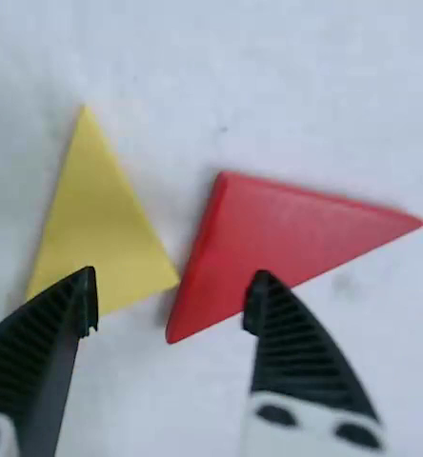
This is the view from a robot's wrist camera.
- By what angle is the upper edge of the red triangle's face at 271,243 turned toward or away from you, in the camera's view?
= 26° toward
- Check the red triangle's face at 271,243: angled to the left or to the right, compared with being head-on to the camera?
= Right
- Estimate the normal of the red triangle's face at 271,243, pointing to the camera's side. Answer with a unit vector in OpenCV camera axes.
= [0.17, 0.38, -0.91]
